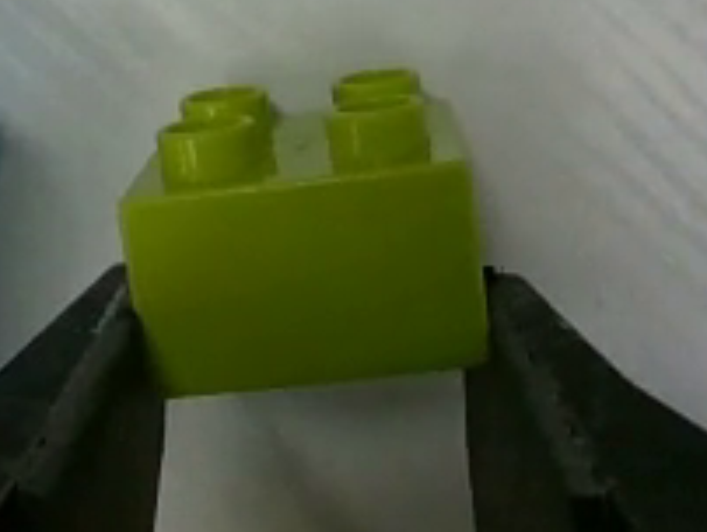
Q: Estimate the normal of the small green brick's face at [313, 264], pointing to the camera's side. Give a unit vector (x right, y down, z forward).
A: (0.00, 0.37, -0.93)
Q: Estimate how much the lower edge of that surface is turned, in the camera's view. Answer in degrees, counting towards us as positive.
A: -21
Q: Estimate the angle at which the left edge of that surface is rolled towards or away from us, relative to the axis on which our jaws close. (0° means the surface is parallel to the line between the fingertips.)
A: 1 degree away.
